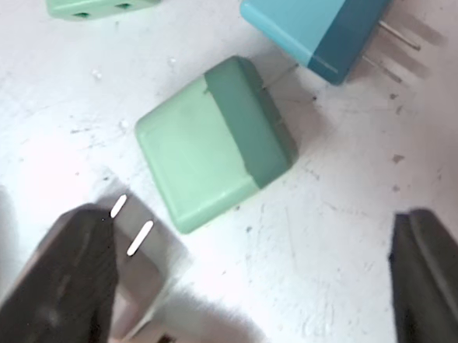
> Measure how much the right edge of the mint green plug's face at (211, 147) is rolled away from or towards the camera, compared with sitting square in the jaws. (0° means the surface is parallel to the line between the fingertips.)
towards by 10 deg
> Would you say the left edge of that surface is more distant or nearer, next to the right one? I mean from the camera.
more distant
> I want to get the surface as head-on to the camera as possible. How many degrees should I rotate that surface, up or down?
turn it up by 5 deg
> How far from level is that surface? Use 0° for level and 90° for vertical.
1 deg
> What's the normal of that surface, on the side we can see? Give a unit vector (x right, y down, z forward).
x=-0.24, y=0.12, z=-0.96
